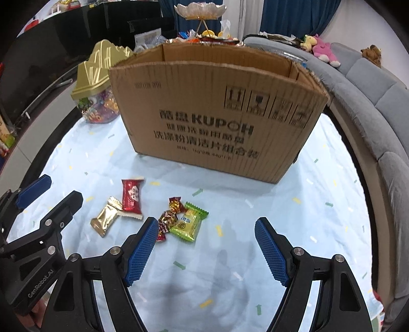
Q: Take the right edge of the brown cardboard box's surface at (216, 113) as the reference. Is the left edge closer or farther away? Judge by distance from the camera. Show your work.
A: Normal (right, down, forward): x=-0.26, y=0.77, z=-0.57
Result: farther away
